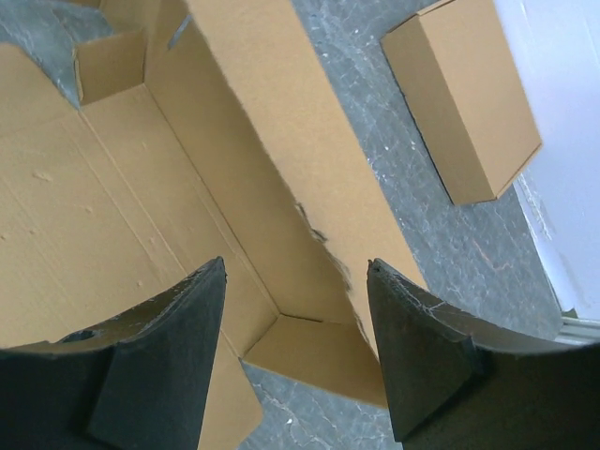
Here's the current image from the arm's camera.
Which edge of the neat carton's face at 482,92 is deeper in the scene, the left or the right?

the right edge

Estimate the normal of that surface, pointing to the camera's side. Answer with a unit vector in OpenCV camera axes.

(0.54, -0.08, -0.84)

